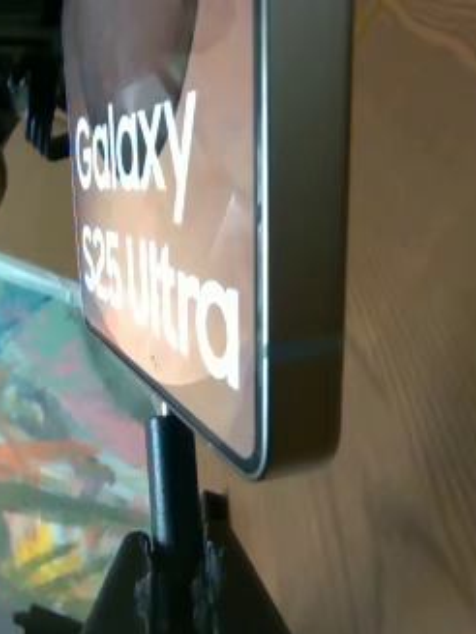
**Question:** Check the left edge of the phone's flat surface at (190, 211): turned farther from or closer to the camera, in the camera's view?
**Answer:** Farther from the camera.

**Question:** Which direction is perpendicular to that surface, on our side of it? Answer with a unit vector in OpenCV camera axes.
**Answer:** (-0.90, 0.10, -0.43)

